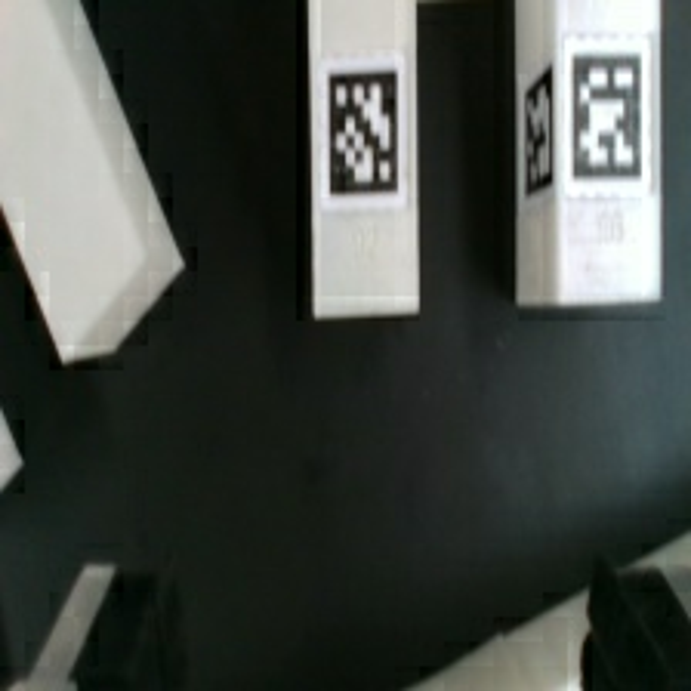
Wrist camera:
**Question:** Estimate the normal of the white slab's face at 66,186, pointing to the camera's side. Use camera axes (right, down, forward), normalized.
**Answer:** [-0.02, 0.00, -1.00]

